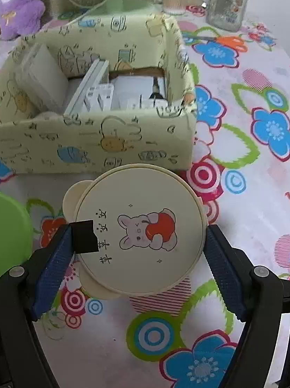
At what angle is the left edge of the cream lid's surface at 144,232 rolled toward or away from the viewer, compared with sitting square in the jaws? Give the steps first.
Normal (right, down, forward): [0.03, -0.13, -0.99]
Line between the fingertips: [1.00, 0.00, 0.03]
Result: 0°

